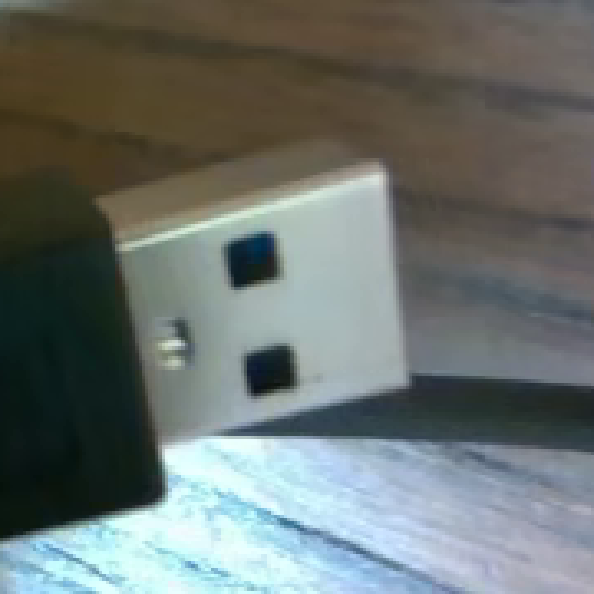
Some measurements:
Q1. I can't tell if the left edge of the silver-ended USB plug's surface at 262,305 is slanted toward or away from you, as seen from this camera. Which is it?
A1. toward

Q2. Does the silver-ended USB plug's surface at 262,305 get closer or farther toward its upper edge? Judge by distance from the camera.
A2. closer

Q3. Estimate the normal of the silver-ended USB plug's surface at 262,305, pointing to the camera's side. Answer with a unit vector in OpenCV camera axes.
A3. x=0.51, y=0.37, z=-0.78

